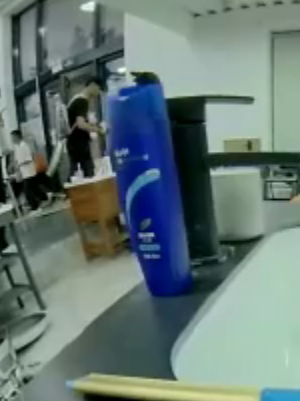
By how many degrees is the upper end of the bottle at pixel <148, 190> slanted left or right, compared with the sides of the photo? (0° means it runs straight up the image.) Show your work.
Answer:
Ends: upper <136, 73>; lower <172, 296>
Result: 9 degrees left
